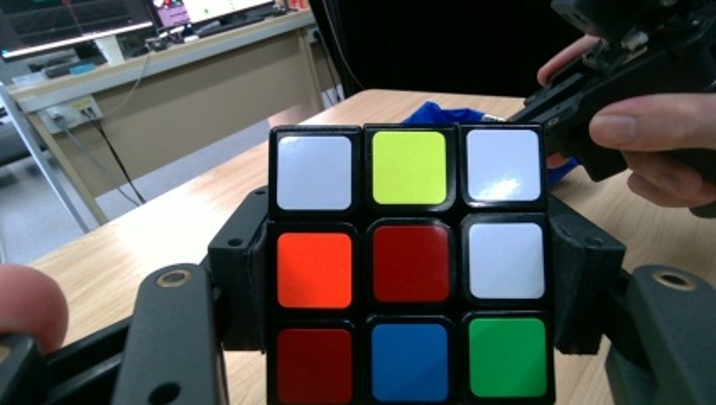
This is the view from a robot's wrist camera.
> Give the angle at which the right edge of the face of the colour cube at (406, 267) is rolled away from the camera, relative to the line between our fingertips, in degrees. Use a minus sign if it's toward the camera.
-2
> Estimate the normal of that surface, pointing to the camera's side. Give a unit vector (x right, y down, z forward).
x=-0.03, y=-0.06, z=-1.00
